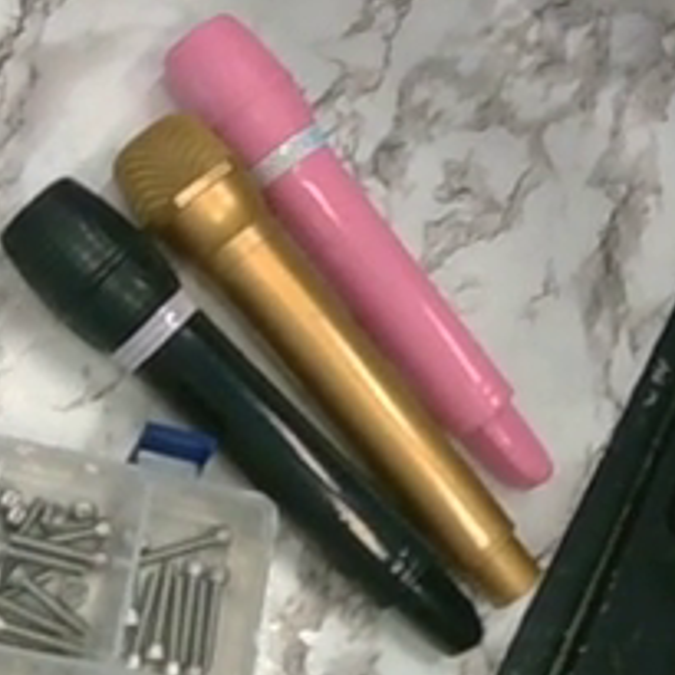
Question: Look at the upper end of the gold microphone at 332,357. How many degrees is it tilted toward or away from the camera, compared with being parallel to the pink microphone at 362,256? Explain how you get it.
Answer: Ends: upper 144,130; lower 527,591
Axis, lower to upper (right, down, forward): x=-0.64, y=-0.76, z=-0.11
Other ends: upper 196,28; lower 532,489
Other axis, lower to upper: x=-0.59, y=-0.80, z=-0.09
Result: 2° toward the camera.

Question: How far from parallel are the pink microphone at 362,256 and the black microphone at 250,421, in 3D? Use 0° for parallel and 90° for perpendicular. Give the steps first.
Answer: Ends: lower 532,489; upper 196,28
Axis, upper to lower (right, down, forward): x=0.59, y=0.80, z=0.09
Other ends: right 478,641; left 29,205
Other axis, left to right: x=0.70, y=0.69, z=0.18
Result: 10°.

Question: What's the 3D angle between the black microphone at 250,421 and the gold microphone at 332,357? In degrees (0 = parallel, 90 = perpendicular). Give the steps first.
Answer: Ends: left 29,205; right 478,641
Axis, right to left (right, down, forward): x=-0.70, y=-0.69, z=-0.18
Other ends: upper 144,130; lower 527,591
Other axis, lower to upper: x=-0.64, y=-0.76, z=-0.11
Result: 7°.

